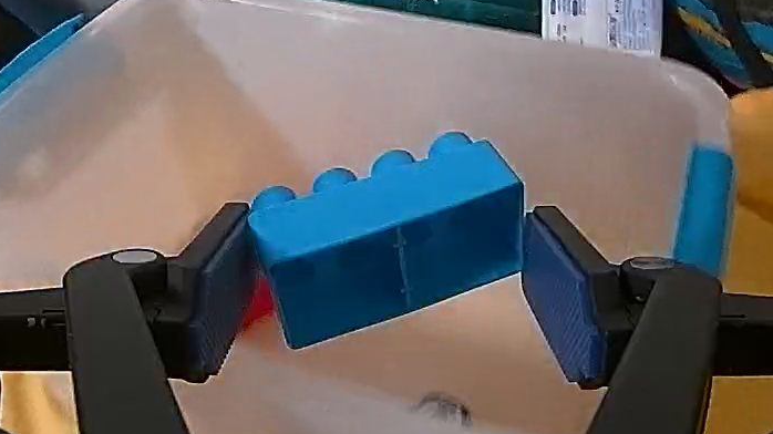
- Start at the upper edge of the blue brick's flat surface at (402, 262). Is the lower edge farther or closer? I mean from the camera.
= farther
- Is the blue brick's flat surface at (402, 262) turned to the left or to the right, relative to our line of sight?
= to the right
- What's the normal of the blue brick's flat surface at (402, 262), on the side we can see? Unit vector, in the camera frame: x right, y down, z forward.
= (0.33, 0.46, -0.82)
